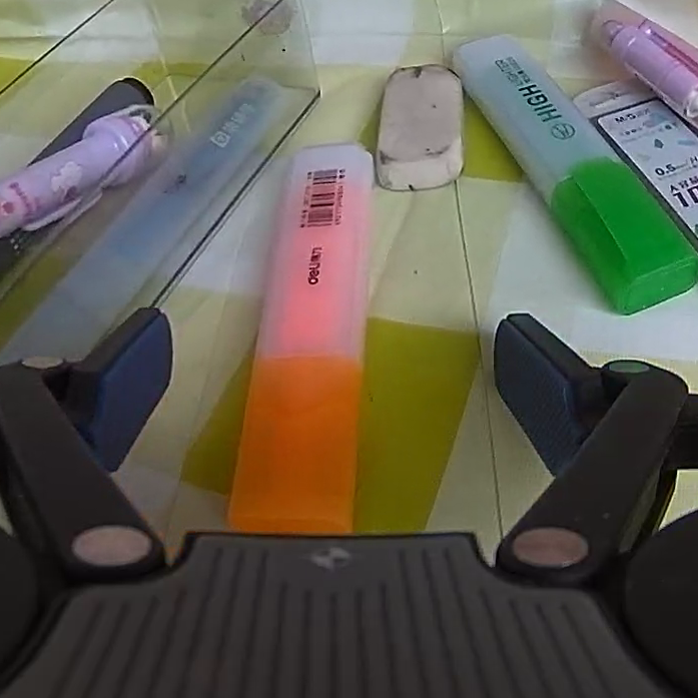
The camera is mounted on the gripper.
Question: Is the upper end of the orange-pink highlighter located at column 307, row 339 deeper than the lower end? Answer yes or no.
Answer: Yes

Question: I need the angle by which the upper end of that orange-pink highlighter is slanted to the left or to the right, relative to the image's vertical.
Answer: 7 degrees to the right

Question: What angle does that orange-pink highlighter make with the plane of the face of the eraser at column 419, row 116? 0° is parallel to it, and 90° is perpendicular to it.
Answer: 1 degree

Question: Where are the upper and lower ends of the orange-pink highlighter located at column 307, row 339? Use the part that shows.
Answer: column 331, row 141 and column 285, row 536

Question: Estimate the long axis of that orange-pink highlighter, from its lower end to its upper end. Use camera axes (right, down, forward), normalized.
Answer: [0.06, -0.82, 0.57]

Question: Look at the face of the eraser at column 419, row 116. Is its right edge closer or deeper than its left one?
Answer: Closer

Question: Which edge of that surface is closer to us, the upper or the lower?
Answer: The lower edge

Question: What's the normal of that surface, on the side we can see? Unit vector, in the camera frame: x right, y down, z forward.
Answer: [-0.23, -0.58, -0.78]

